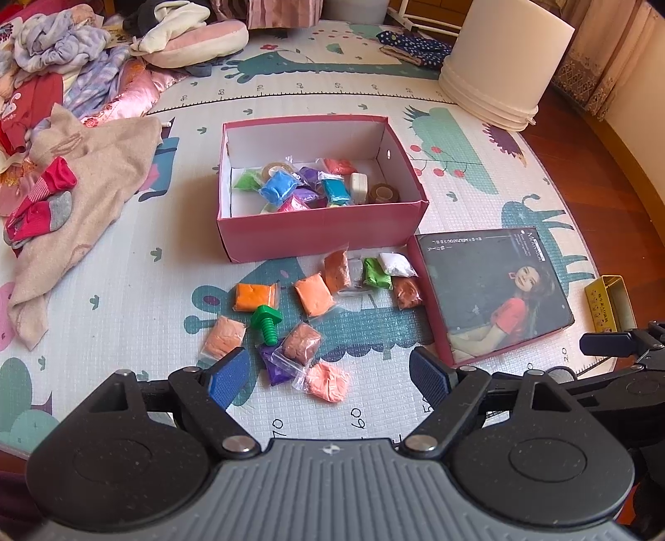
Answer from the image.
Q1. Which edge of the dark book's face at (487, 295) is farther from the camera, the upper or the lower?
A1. upper

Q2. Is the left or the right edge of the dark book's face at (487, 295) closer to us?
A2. left

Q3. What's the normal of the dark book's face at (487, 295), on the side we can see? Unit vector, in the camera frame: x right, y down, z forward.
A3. x=0.11, y=-0.46, z=-0.88

